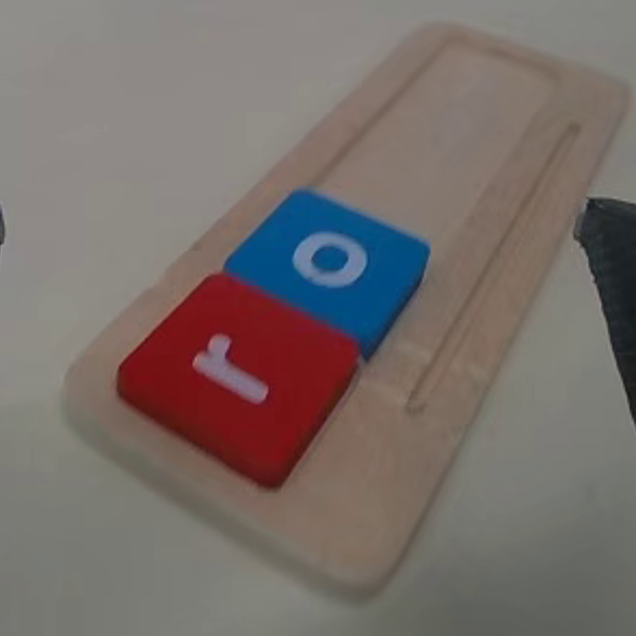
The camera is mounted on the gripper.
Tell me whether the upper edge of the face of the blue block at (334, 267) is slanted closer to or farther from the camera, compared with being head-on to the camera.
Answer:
farther from the camera
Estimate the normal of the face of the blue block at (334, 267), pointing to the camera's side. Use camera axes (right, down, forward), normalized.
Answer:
[0.11, -0.66, -0.74]
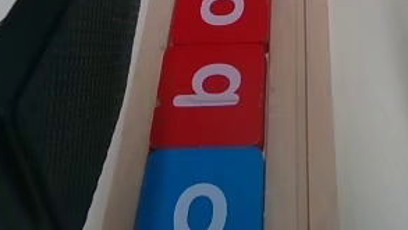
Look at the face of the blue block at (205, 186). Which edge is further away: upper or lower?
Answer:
the upper edge
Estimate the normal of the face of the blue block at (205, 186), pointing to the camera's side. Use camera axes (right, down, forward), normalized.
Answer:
[-0.22, -0.39, -0.89]
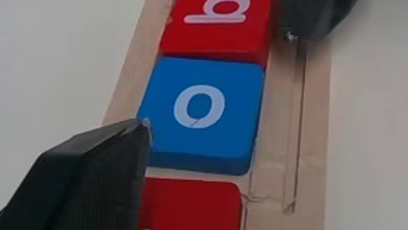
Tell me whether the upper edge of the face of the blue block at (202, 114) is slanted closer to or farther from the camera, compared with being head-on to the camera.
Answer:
farther from the camera
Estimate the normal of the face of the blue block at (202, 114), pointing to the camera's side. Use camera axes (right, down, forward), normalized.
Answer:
[-0.14, -0.57, -0.81]
